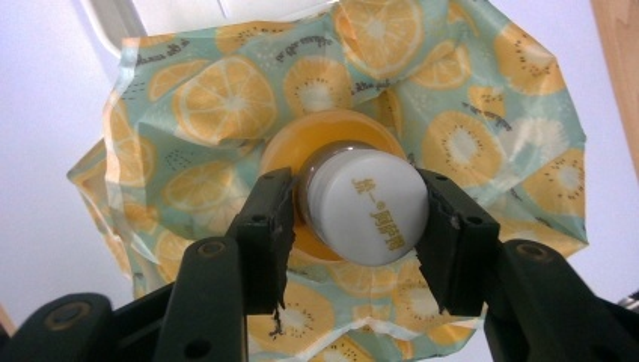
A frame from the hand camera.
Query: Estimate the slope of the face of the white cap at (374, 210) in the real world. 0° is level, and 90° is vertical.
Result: 5°
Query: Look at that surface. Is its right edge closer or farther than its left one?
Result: farther
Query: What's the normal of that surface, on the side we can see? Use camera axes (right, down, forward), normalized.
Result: [0.14, 0.03, -0.99]
